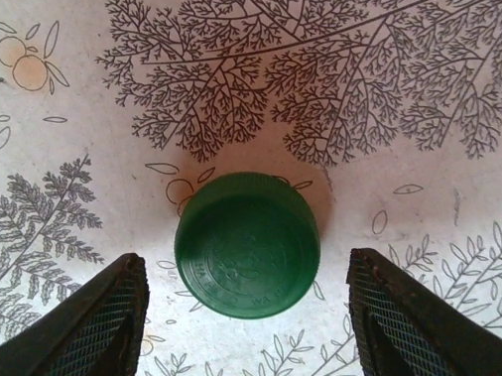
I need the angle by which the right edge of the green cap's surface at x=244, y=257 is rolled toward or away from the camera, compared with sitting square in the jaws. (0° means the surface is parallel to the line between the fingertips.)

4° toward

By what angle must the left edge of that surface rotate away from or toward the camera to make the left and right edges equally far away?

turn it 5° toward the camera

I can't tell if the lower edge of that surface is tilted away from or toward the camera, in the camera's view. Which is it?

away

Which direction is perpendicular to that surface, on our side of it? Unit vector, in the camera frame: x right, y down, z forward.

[-0.06, 0.39, -0.92]

